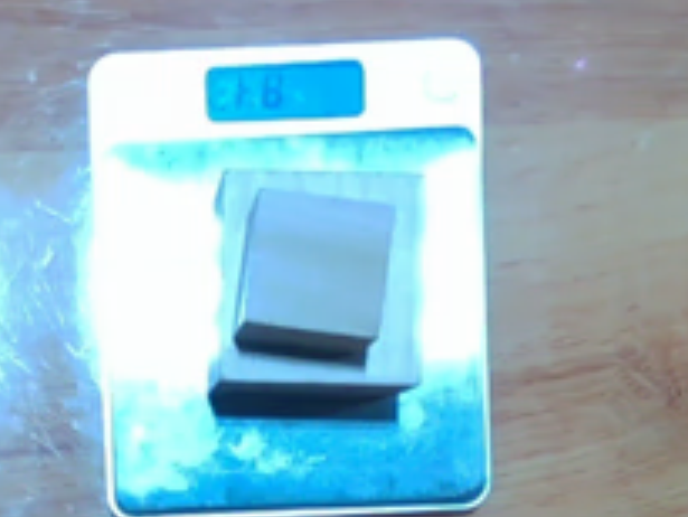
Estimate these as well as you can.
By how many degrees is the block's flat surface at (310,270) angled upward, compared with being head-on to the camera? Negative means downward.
7
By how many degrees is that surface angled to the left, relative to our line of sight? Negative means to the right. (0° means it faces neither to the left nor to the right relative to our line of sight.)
-5
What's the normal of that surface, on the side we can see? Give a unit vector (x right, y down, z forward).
[0.12, -0.13, -0.98]
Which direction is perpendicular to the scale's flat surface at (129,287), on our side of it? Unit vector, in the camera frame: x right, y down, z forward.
[0.11, -0.17, -0.98]
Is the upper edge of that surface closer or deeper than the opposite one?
deeper
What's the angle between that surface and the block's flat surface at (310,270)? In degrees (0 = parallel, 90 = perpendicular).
2 deg
